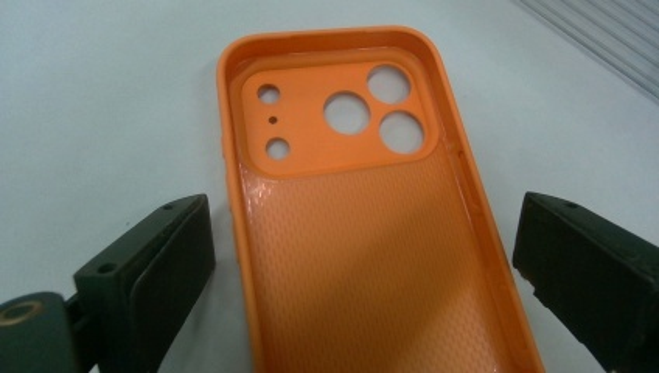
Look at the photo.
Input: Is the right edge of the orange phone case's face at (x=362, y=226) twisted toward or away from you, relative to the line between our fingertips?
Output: Away
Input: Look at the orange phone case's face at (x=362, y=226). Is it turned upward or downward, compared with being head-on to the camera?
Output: Up
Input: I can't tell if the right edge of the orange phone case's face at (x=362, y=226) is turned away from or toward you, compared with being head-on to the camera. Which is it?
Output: Away
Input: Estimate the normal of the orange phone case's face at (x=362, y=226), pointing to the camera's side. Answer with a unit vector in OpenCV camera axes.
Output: [0.14, -0.31, -0.94]
